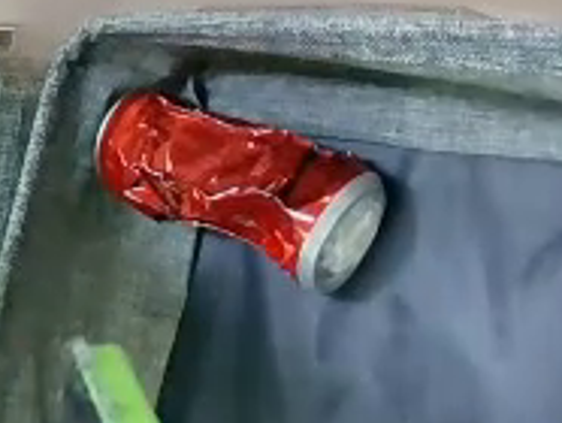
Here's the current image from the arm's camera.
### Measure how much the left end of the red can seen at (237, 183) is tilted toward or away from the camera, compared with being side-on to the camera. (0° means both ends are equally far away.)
35° away from the camera

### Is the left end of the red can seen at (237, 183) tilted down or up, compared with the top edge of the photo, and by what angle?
19° up

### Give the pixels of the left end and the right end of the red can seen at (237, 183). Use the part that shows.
(97, 135) and (377, 232)

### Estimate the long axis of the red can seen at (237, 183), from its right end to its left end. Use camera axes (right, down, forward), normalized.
(-0.80, -0.28, 0.52)

